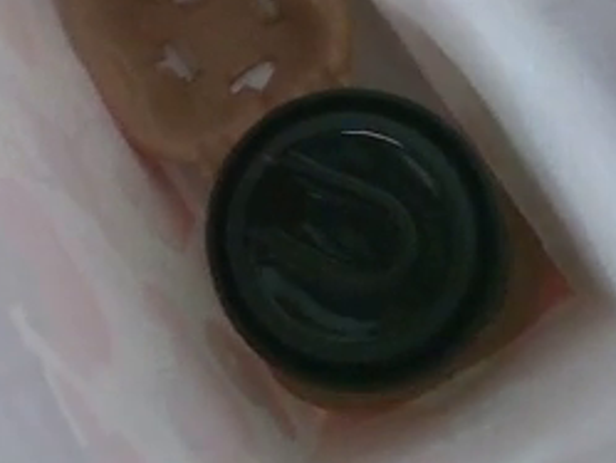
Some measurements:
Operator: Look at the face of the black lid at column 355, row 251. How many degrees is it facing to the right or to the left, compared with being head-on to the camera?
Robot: left by 2°
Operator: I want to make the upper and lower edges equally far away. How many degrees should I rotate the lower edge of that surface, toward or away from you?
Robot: turn it toward me by 2°
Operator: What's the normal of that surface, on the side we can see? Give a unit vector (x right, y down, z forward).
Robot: [-0.08, 0.02, -1.00]
